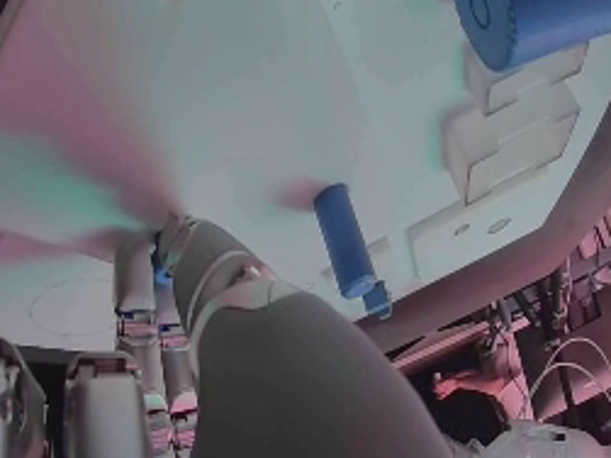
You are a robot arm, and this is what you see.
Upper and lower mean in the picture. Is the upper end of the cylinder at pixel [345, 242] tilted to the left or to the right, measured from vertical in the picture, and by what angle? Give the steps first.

Ends: upper [327, 188]; lower [362, 296]
Result: To the left by 18°

